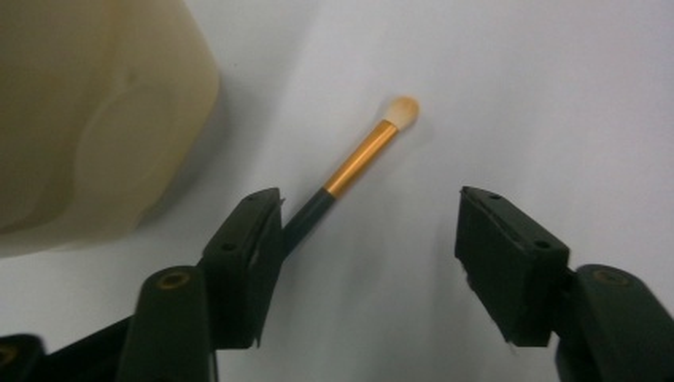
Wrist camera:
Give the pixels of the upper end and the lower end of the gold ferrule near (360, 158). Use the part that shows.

(392, 123) and (329, 192)

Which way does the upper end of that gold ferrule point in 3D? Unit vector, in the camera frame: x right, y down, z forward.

x=0.67, y=-0.74, z=0.11

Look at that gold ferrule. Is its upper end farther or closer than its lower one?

Farther

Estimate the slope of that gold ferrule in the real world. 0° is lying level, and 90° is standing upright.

0°

